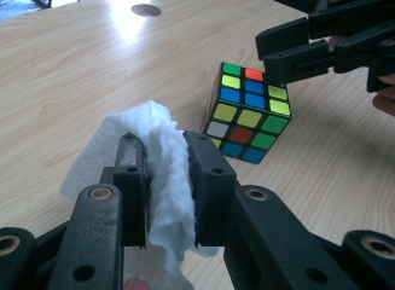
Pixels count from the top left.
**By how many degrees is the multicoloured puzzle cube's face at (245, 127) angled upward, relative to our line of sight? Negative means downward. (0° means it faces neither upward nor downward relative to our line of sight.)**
-41

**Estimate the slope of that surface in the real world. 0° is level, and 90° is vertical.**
89°

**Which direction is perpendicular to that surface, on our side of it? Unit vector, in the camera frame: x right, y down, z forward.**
[-0.10, 0.71, -0.70]

